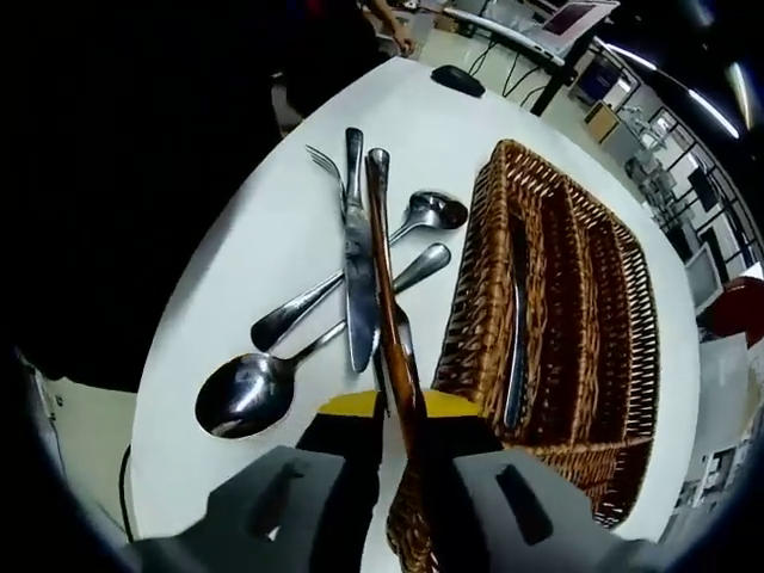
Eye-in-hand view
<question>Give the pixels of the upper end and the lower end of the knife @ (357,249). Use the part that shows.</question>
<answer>(354,128) and (366,371)</answer>
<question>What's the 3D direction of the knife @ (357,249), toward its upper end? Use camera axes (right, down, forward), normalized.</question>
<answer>[-0.10, -0.91, 0.40]</answer>
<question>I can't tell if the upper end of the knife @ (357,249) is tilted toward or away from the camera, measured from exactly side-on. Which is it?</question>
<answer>Away.</answer>
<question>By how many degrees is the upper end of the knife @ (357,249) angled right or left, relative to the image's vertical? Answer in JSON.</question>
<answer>{"direction": "left", "degrees": 3}</answer>
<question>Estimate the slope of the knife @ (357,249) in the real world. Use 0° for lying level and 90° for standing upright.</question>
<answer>3°.</answer>
